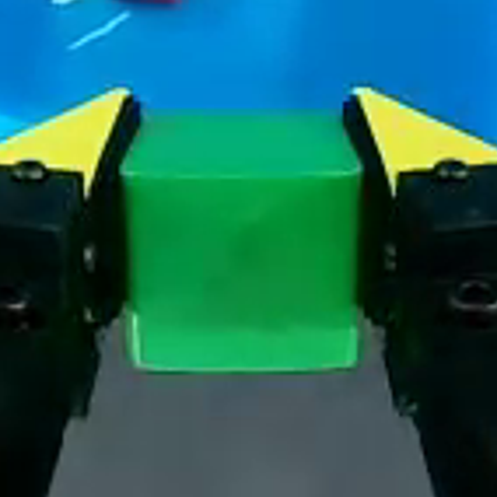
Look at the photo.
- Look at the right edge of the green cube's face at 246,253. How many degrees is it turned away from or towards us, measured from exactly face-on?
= 2 degrees away from us.
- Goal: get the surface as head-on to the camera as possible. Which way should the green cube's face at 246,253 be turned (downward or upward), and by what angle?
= Turn it 21 degrees upward.
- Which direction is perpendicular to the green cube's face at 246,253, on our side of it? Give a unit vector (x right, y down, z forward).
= [0.04, 0.35, -0.94]
